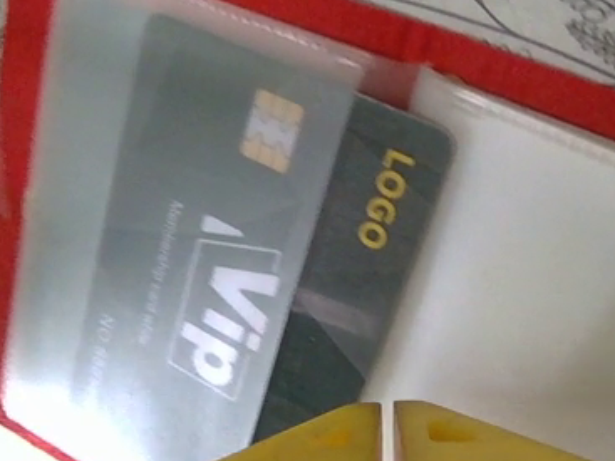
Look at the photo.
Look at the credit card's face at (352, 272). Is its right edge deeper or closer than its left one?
Closer

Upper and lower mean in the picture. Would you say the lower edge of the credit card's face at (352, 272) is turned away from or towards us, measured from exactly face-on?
Away

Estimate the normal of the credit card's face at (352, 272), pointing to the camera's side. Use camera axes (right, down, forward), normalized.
(-0.52, 0.21, -0.83)

